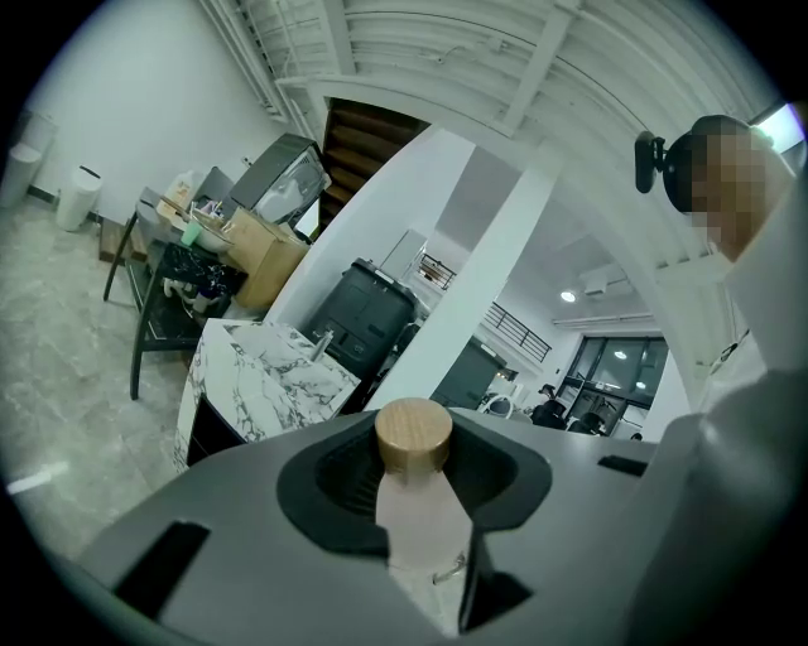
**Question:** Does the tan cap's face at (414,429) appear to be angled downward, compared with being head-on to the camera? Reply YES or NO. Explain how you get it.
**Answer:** Normal (right, down, forward): (-0.02, -0.83, -0.55)
Result: NO

